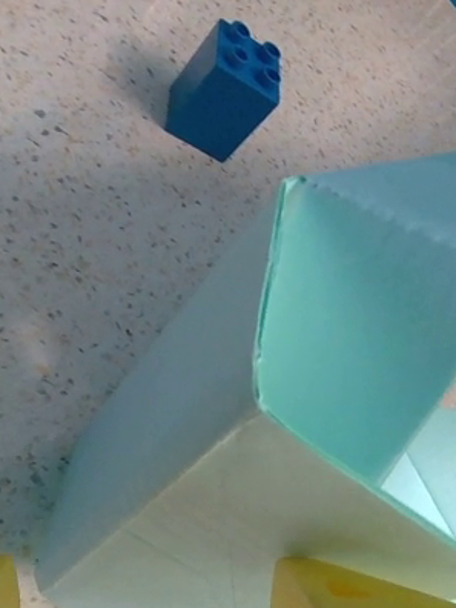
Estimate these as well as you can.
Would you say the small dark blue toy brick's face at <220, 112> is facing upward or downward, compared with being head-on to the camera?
Downward.
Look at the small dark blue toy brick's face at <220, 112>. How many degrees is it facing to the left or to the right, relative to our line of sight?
3° to the left.
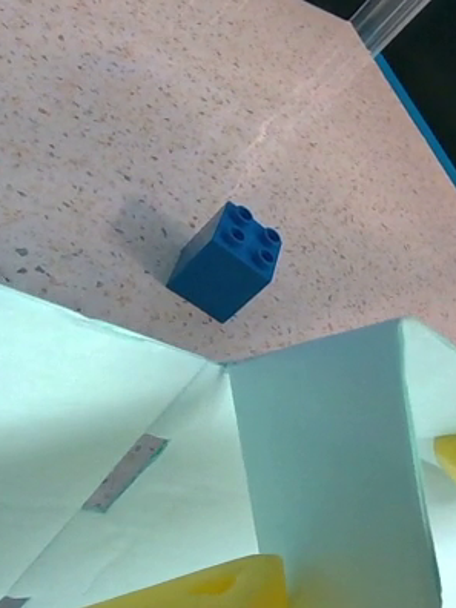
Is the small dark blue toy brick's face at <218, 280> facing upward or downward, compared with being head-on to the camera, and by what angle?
40° downward.
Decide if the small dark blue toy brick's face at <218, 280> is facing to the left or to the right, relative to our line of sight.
To the left.
